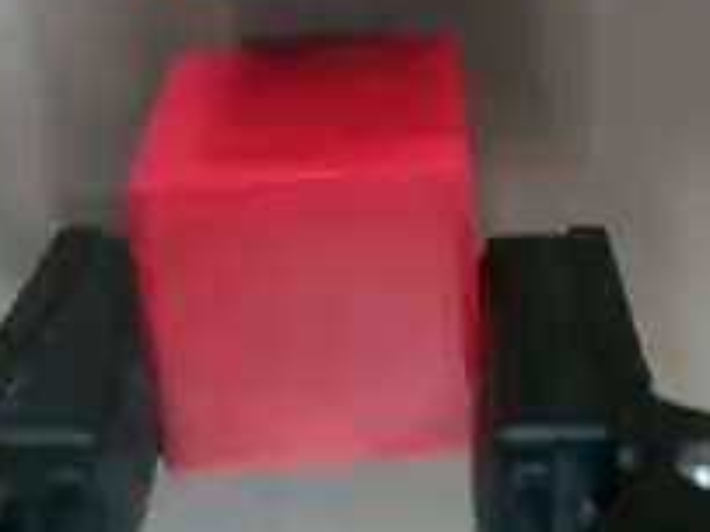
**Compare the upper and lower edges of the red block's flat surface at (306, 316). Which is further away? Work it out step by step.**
Normal (right, down, forward): (0.00, 0.45, -0.89)
Result: lower

